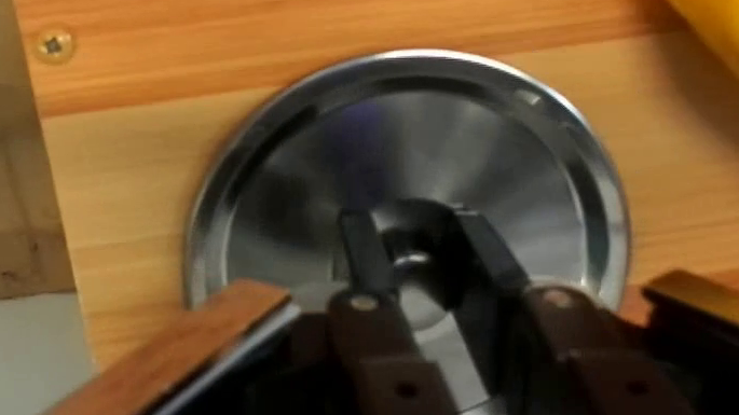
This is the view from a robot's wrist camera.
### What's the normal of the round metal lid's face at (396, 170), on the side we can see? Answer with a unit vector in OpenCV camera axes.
x=0.18, y=0.36, z=-0.91

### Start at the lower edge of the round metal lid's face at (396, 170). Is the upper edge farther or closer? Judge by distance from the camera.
closer

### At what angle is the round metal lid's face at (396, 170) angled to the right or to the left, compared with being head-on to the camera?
13 deg to the right

